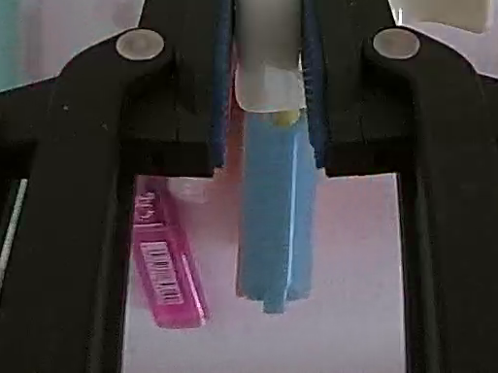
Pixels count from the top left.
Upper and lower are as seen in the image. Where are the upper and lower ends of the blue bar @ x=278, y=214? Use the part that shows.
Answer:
x=280, y=113 and x=275, y=313
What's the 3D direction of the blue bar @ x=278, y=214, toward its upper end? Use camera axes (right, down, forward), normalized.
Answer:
(0.02, -0.94, -0.34)
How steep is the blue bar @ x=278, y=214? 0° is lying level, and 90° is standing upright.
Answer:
1 degree.
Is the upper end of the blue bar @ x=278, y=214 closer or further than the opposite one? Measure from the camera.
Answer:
Closer.
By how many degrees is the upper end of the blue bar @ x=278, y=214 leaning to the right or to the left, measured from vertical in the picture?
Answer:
Right by 2 degrees.
